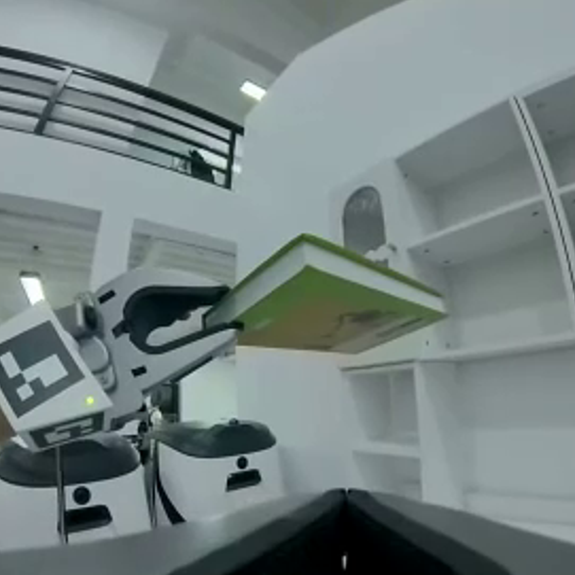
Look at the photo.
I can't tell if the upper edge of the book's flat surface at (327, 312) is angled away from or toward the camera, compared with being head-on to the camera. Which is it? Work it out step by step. Normal (right, down, forward): (0.14, 0.87, -0.47)
Result: toward the camera
